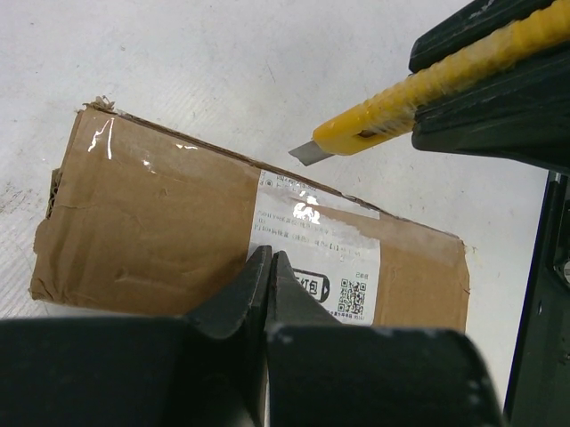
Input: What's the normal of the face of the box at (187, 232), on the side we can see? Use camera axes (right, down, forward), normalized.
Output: x=0.49, y=-0.07, z=-0.87
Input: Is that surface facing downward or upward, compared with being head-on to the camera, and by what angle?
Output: Up by 1 deg
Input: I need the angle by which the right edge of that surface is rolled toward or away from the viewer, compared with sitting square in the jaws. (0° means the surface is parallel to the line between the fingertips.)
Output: Away by 30 deg
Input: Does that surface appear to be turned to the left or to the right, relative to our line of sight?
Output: Right
